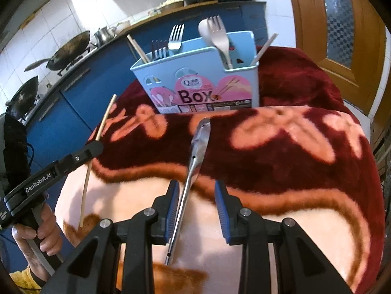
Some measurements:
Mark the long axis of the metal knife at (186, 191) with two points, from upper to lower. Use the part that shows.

(207, 117) and (166, 264)

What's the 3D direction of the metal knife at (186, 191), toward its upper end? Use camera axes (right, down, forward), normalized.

[0.23, -0.79, 0.57]

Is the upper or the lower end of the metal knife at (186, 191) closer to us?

Lower.

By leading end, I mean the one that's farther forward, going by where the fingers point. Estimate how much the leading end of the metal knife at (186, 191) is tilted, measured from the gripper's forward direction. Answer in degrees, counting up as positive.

39

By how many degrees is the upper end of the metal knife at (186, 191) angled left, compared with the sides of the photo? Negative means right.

-15

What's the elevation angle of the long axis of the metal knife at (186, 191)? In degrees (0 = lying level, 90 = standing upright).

2 deg.

